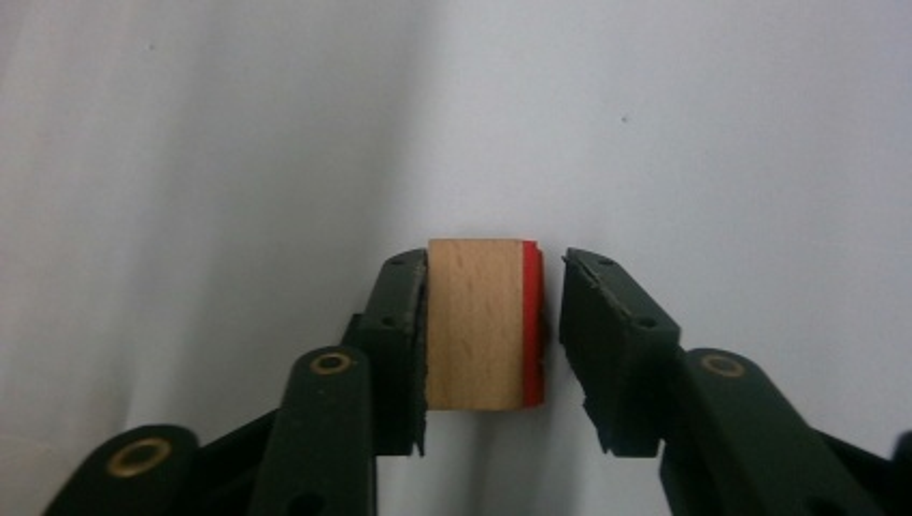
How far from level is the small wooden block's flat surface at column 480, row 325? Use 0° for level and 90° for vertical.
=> 2°.
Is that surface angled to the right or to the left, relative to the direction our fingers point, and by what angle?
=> To the left by 3°.
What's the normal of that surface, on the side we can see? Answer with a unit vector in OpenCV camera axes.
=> [-0.04, -0.12, -0.99]
